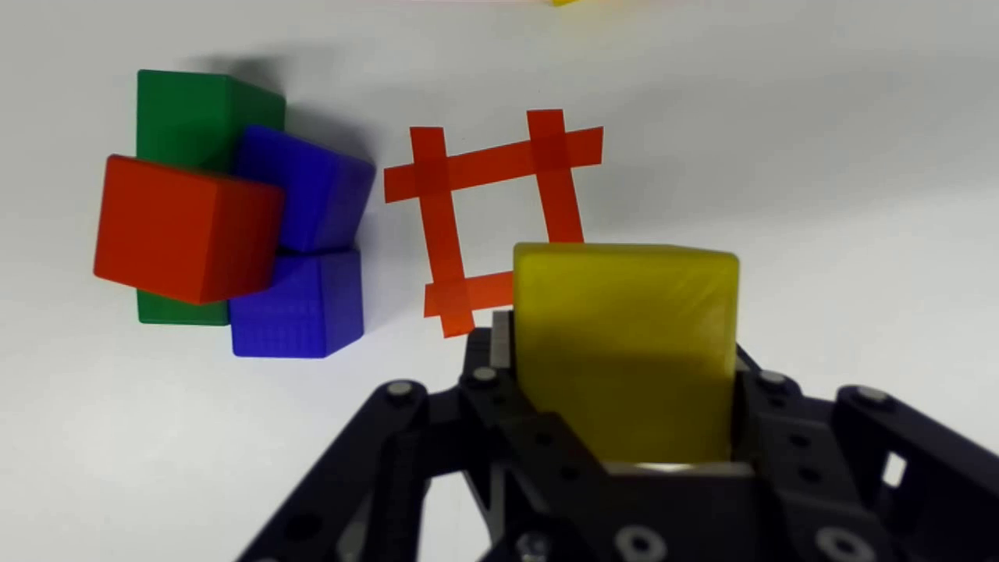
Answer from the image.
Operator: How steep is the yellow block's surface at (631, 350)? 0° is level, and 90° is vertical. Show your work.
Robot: Normal (right, down, forward): [-0.04, 0.10, -0.99]
Up: [-0.15, 0.11, -0.98]
Result: 6°
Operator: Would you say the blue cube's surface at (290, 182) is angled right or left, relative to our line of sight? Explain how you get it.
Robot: Normal (right, down, forward): [-0.14, 0.11, -0.98]
Result: left
